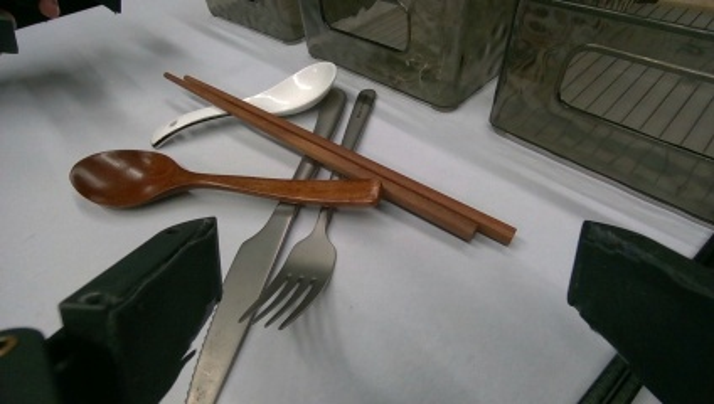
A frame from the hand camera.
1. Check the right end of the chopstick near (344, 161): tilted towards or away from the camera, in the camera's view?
Towards the camera
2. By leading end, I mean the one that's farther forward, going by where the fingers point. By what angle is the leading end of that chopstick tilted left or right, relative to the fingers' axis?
Left by 54 degrees
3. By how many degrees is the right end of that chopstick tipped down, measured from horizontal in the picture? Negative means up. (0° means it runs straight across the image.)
27
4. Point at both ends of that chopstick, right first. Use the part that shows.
(509, 244) and (166, 72)
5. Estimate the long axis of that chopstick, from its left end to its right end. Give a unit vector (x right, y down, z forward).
(0.78, 0.43, -0.45)
